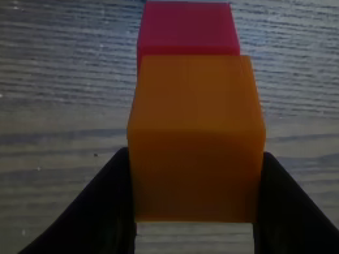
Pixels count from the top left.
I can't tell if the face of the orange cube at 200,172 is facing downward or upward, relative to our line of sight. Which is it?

down

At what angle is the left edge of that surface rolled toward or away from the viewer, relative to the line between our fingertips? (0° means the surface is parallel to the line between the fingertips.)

toward by 3 deg

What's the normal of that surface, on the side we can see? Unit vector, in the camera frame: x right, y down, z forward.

[-0.05, 0.56, -0.83]

